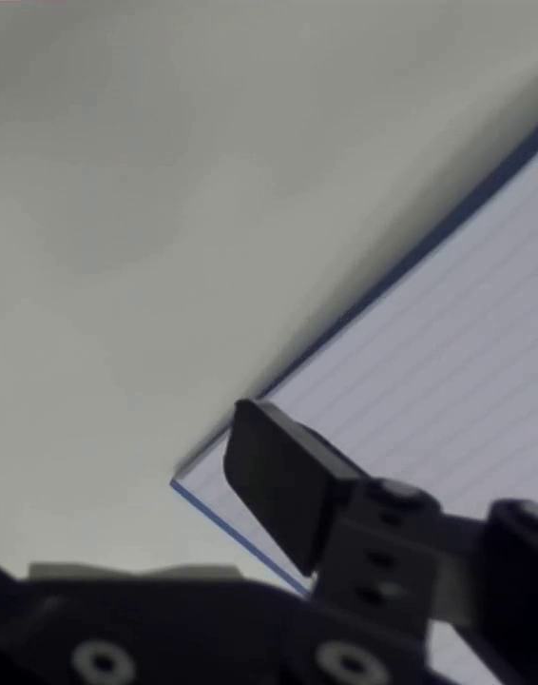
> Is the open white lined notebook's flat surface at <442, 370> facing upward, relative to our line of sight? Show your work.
Normal (right, down, forward): x=0.35, y=0.22, z=-0.91
Result: no
